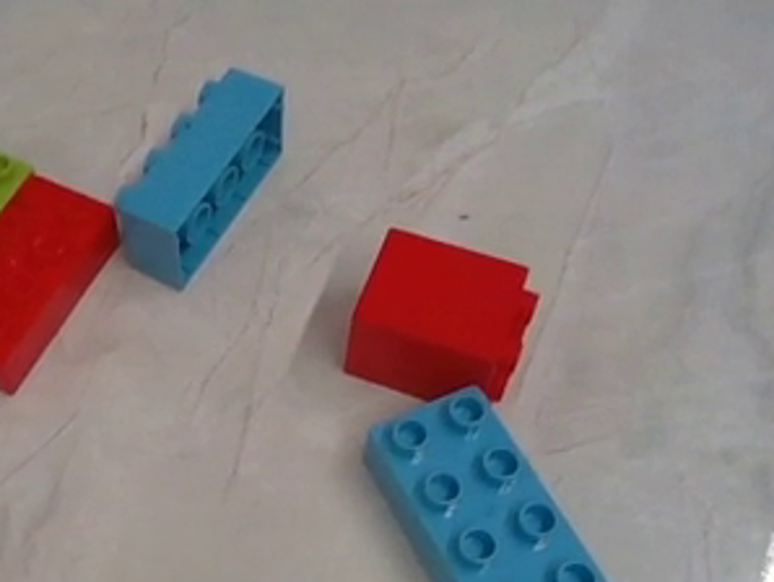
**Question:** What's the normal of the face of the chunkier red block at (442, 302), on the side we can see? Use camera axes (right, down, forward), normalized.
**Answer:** x=0.12, y=-0.53, z=-0.84

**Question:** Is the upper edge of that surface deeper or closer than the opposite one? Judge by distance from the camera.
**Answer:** Deeper

